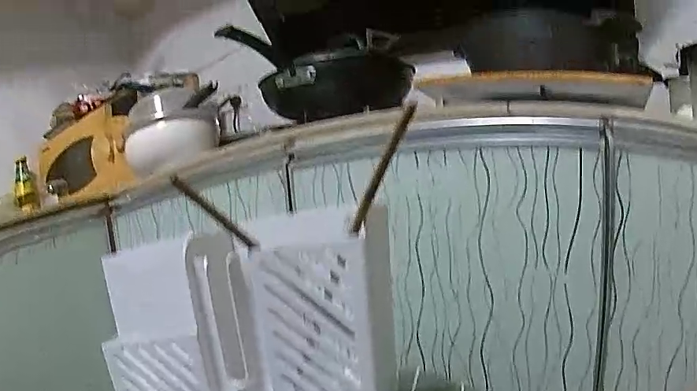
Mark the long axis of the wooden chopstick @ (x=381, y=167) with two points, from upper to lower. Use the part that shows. (x=413, y=103) and (x=352, y=234)
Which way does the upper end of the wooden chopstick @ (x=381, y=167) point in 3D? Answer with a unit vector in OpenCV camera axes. [0.34, -0.91, -0.25]
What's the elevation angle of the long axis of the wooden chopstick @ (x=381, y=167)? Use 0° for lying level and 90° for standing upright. 61 degrees.
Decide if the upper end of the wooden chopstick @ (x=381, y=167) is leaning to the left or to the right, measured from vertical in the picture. Right.
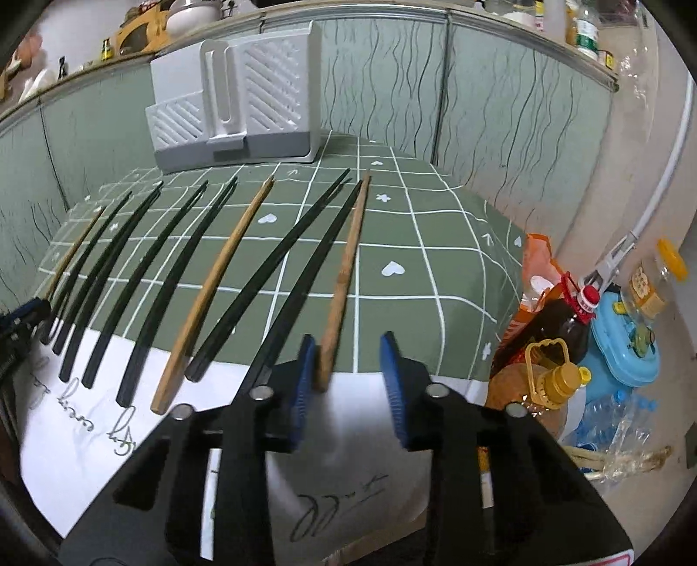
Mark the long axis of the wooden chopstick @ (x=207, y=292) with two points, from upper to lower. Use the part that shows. (x=273, y=176) and (x=160, y=415)
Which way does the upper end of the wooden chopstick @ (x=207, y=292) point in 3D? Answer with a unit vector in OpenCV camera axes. [0.05, -0.73, 0.68]
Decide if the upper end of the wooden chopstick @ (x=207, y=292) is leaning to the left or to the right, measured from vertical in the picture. Right.
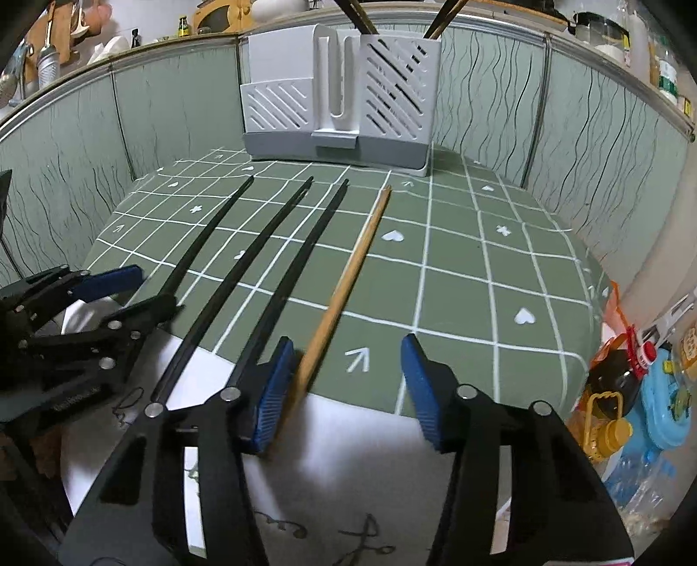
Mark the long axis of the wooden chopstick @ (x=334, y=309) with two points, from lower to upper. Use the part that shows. (x=278, y=430) and (x=390, y=186)
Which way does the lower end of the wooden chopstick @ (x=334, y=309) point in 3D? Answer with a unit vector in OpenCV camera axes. [-0.31, 0.69, -0.65]
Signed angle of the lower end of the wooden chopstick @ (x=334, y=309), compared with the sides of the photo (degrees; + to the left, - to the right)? 25
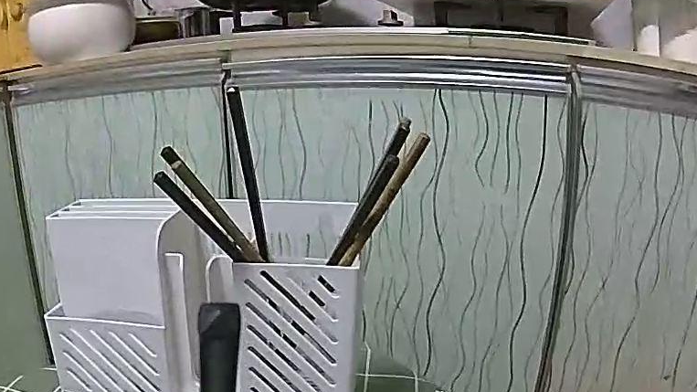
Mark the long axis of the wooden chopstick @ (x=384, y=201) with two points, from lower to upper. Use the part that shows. (x=341, y=269) and (x=426, y=133)
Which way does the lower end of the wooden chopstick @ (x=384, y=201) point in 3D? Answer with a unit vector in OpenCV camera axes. [-0.47, 0.79, 0.41]
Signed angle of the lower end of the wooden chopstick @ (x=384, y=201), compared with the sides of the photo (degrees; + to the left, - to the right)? 32
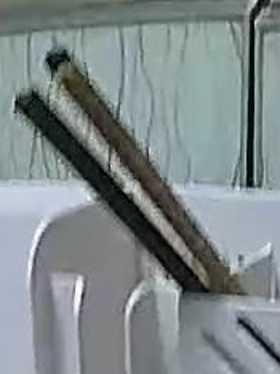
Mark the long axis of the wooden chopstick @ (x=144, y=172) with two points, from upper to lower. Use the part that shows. (x=51, y=51) and (x=235, y=297)
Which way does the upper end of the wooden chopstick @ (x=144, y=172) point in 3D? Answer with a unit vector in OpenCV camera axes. [-0.56, -0.76, -0.32]
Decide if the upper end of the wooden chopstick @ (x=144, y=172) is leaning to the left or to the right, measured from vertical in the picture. Left.
